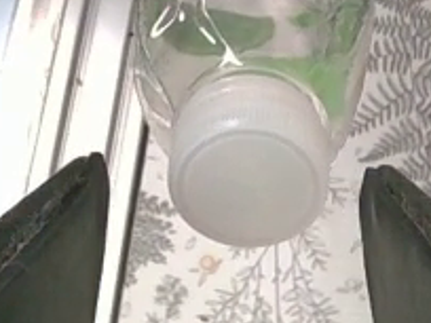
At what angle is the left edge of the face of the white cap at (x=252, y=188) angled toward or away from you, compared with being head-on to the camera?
5° toward

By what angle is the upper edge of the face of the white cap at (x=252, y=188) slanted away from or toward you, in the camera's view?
36° toward

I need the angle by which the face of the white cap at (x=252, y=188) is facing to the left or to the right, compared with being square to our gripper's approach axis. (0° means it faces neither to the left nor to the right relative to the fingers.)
4° right

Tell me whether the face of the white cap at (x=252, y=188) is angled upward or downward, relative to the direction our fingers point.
up

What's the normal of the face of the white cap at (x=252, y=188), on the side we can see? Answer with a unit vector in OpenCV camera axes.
(0.03, 0.56, -0.83)

